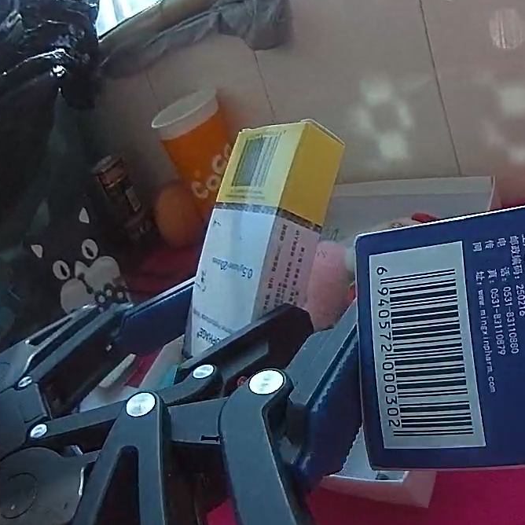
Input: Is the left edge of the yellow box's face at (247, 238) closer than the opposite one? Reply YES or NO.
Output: NO
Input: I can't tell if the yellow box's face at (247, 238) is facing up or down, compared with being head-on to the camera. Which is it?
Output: up
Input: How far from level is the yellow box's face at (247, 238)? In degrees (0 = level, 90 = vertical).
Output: 36 degrees
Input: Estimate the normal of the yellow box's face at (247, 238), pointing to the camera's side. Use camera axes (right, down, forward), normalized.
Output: (-0.81, -0.26, -0.52)
